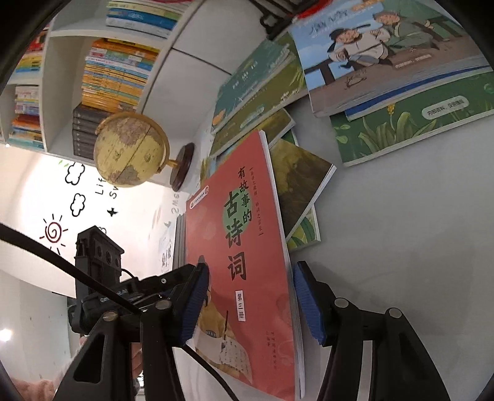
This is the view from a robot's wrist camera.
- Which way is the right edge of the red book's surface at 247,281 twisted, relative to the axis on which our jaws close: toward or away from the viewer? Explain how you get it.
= Normal (right, down, forward): (-0.77, -0.22, -0.60)
Line between the fingertips: (1.00, 0.00, -0.01)
Result: Toward the viewer.
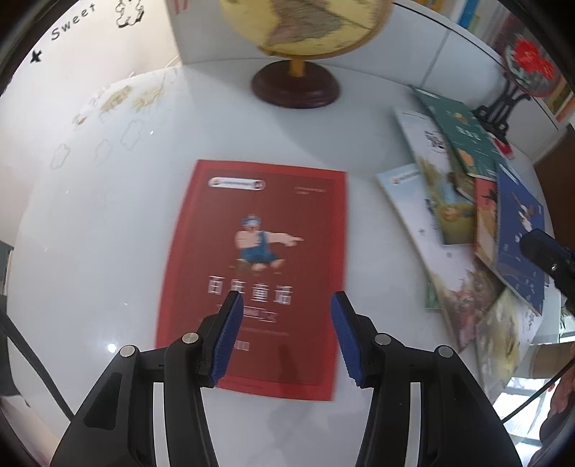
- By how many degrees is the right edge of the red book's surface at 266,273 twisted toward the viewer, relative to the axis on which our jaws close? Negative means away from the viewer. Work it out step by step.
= Normal (right, down, forward): (0.04, -0.34, -0.94)
Line between the fingertips: (1.00, 0.01, 0.02)
Result: -1
